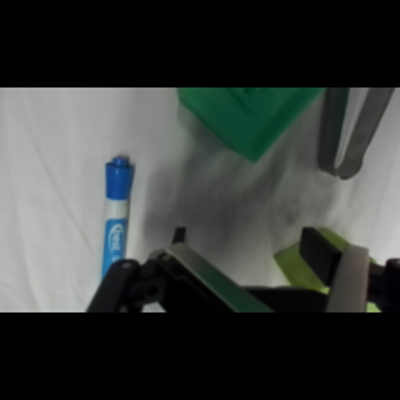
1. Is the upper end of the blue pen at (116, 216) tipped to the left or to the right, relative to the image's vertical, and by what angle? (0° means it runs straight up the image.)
right by 4 degrees
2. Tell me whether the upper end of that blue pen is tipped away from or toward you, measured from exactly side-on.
toward
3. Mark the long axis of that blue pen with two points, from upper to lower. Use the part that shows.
(120, 157) and (112, 277)
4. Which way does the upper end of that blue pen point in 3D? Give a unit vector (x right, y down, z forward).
x=0.16, y=-0.95, z=-0.26
